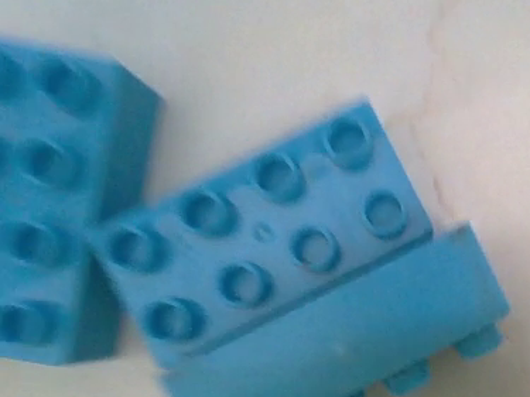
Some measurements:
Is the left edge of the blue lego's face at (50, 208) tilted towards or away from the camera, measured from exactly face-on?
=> away from the camera
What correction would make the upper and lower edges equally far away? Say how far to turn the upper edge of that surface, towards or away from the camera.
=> turn it 10° towards the camera
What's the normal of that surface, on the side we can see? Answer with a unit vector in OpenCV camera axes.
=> x=-0.28, y=-0.18, z=-0.94
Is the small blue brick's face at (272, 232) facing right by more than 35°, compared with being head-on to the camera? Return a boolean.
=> false
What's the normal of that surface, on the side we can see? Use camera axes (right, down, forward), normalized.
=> x=-0.26, y=-0.19, z=-0.95
